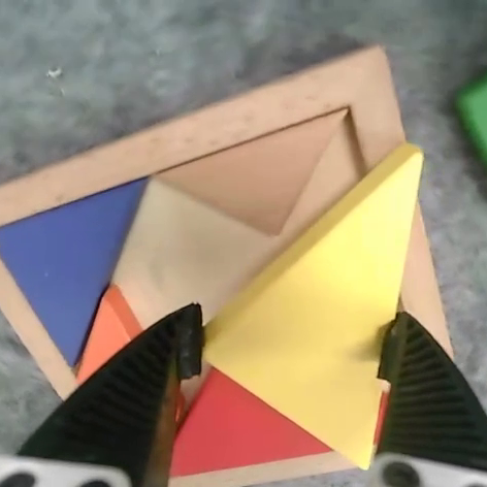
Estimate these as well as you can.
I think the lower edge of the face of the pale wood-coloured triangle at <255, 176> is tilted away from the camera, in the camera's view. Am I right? yes
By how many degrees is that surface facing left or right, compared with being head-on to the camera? left by 2 deg
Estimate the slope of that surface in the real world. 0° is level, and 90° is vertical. 2 deg
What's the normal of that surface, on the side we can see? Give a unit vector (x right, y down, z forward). x=-0.06, y=0.48, z=-0.87
